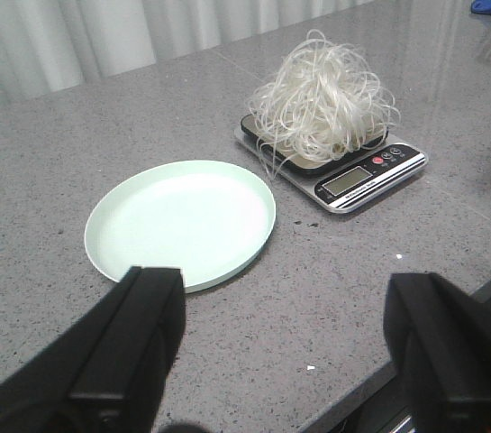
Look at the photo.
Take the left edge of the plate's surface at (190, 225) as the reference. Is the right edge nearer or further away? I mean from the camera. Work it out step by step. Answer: Normal (right, down, forward): x=-0.10, y=-0.74, z=-0.67
Result: nearer
